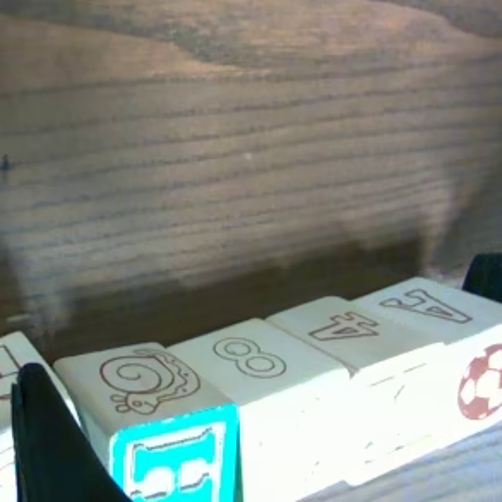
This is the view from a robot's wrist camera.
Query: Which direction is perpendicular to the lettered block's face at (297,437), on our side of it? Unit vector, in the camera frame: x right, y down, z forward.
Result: x=0.67, y=0.20, z=-0.71
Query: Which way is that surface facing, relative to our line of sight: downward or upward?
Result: Downward
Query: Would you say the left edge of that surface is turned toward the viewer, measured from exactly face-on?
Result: Yep
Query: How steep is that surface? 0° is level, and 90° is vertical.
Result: 3°
